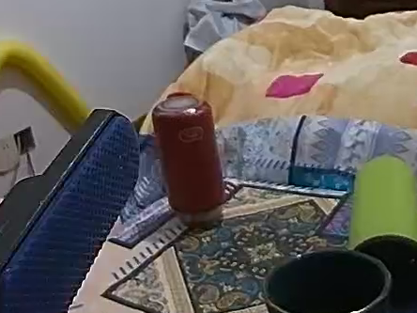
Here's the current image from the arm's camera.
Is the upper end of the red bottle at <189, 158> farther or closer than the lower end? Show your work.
Ends: upper <181, 92>; lower <200, 223>
Axis, lower to upper (right, down, forward): (-0.10, -0.92, -0.37)
Result: Closer

